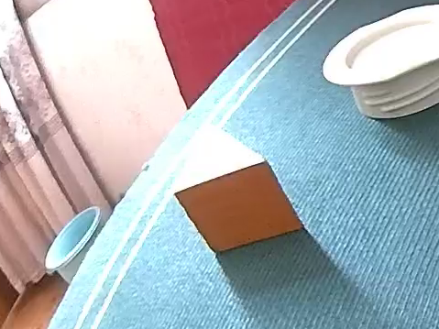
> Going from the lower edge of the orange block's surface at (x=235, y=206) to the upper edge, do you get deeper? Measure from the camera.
no
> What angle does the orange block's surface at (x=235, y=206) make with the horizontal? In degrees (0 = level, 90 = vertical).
90°
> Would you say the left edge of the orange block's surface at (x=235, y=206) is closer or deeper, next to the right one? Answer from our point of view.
deeper
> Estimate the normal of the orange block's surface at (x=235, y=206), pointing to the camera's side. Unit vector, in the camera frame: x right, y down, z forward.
x=-0.30, y=0.60, z=-0.74
